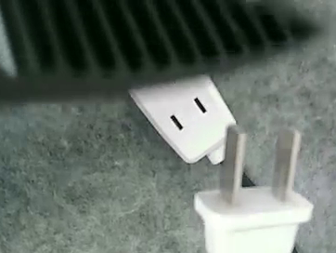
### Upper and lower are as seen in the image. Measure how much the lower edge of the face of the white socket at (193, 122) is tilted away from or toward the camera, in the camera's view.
11 degrees away

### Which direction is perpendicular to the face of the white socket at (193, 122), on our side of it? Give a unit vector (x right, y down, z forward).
(-0.04, 0.20, -0.98)

